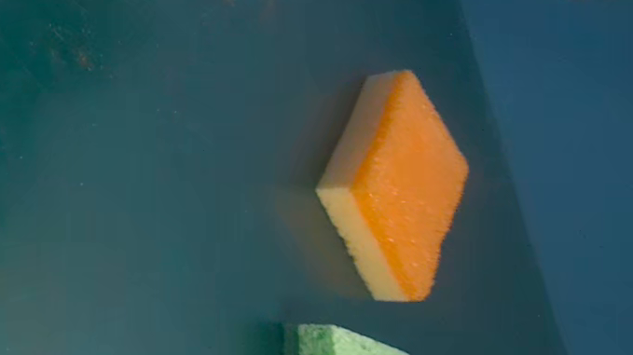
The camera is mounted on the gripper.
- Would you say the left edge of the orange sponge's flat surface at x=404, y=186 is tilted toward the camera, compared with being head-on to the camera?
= Yes
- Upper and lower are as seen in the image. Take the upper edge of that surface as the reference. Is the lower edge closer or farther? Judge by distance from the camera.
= Closer
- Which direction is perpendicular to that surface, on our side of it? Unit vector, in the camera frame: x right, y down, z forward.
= x=0.92, y=-0.08, z=-0.38
